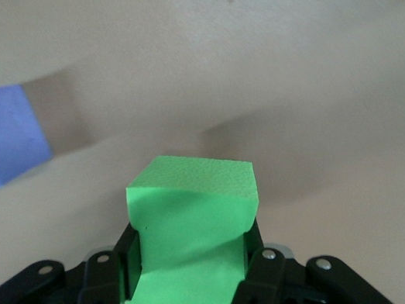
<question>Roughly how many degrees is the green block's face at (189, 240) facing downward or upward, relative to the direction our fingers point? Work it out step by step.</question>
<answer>Normal (right, down, forward): [-0.10, 0.28, -0.96]
Fingers: [0.03, -0.22, 0.97]
Result: 3 degrees downward</answer>
